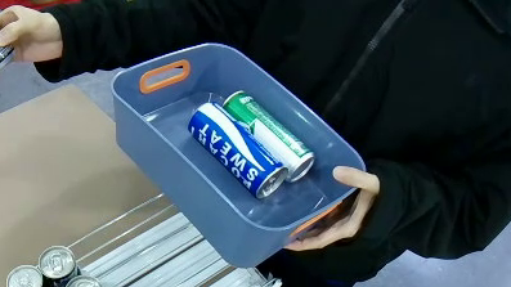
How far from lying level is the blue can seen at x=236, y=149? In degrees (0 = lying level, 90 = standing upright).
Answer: 2 degrees.
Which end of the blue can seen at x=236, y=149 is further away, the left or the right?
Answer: Left.
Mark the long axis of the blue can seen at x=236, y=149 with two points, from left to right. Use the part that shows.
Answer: x=195, y=111 and x=277, y=188
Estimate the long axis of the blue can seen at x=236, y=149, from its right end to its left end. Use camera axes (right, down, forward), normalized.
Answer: [-0.68, -0.64, 0.37]
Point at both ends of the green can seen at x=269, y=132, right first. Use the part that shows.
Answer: x=310, y=169 and x=228, y=97
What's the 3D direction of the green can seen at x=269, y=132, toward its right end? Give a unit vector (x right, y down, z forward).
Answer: [0.68, 0.63, -0.38]
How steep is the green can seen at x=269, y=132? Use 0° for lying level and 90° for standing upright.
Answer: 2 degrees.
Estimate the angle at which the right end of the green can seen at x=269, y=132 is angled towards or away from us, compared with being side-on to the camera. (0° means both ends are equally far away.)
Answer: 22 degrees towards.
